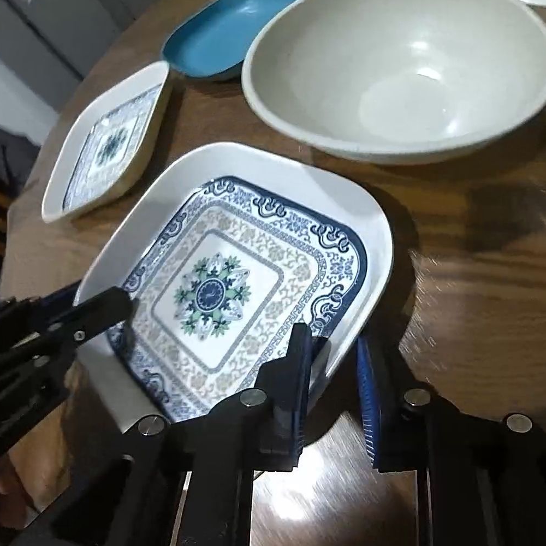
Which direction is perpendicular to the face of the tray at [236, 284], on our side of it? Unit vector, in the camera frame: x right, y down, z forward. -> (-0.41, -0.31, -0.86)
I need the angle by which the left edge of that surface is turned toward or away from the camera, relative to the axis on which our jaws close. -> 16 deg away
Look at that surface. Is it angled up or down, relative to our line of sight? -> Up
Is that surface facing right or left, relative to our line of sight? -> Left
